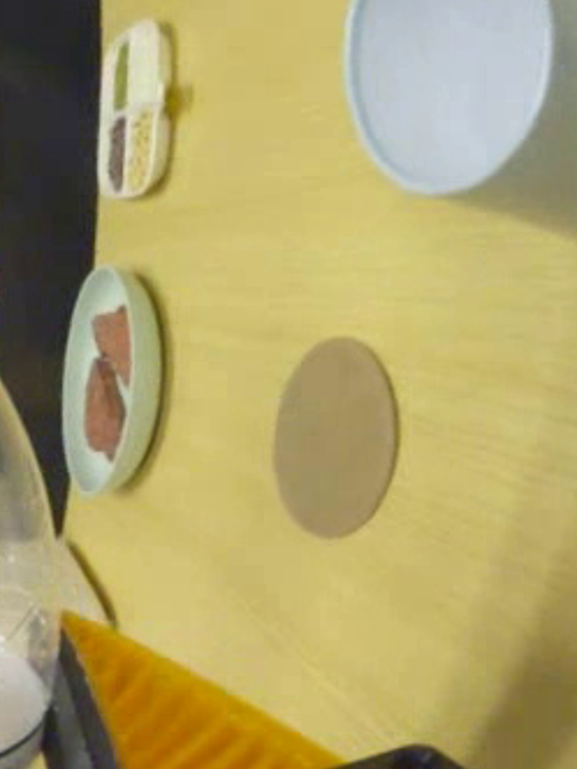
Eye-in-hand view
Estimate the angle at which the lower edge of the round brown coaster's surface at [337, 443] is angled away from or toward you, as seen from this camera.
toward me by 1°
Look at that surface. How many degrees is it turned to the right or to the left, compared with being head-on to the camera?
to the left by 56°
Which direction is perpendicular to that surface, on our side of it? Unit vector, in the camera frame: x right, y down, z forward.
(-0.87, -0.04, -0.49)
